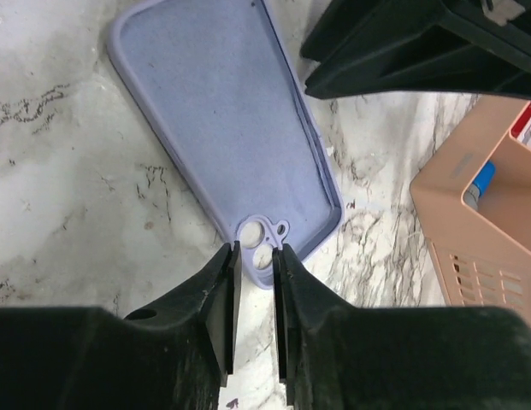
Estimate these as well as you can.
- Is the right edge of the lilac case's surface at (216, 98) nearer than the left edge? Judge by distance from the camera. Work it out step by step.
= Normal (right, down, forward): (0.57, 0.21, -0.80)
Result: no
